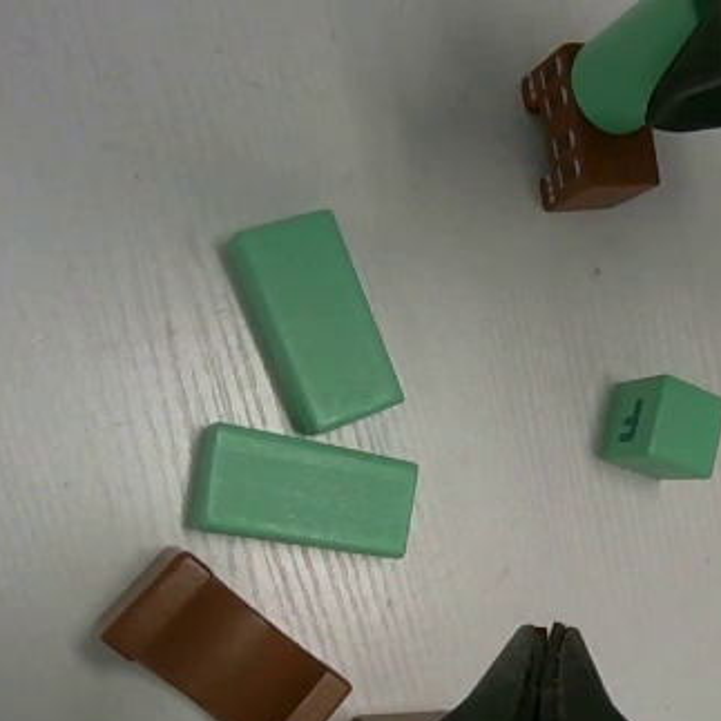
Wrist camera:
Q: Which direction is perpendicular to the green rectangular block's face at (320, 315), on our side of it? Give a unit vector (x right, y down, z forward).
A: [0.29, -0.14, -0.95]
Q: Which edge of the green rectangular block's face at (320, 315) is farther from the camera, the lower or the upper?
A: the upper edge
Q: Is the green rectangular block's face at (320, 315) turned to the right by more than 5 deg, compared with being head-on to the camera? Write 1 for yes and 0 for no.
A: 1
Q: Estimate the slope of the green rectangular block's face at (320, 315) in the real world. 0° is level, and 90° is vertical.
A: 1 deg
